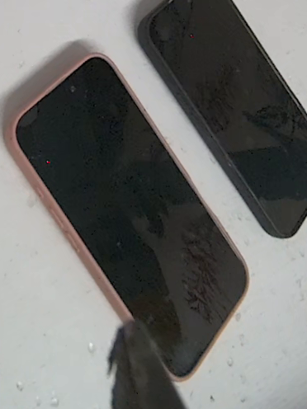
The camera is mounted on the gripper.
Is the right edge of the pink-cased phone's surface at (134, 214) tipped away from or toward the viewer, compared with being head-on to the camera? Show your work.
Normal (right, down, forward): (0.57, -0.05, -0.82)
Result: away
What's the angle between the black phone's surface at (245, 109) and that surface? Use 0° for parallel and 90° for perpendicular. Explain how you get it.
Normal (right, down, forward): (0.56, -0.03, -0.83)
Other normal: (0.57, -0.05, -0.82)
Result: 2 degrees
